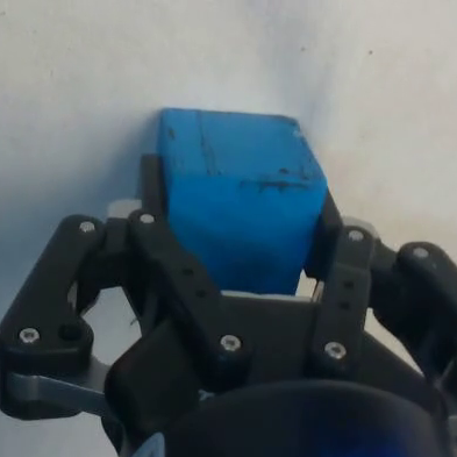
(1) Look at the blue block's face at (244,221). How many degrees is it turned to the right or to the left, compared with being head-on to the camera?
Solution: to the right by 10°
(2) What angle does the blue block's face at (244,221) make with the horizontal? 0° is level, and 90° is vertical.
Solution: 5°
